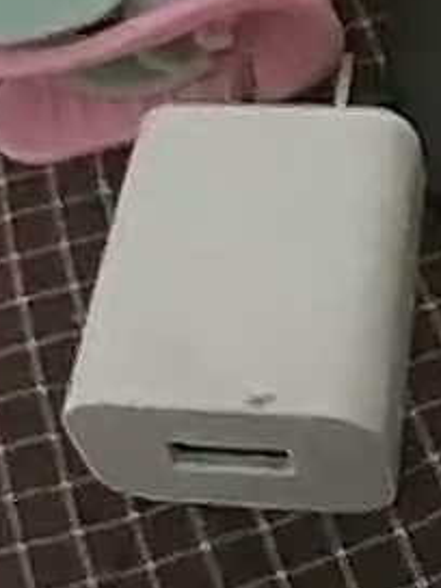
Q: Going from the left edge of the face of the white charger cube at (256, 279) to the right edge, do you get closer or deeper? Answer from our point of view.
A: closer
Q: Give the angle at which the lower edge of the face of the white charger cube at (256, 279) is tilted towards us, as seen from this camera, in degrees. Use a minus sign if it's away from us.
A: 35
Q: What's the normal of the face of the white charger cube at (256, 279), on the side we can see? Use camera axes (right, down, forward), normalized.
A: (-0.17, -0.56, -0.81)
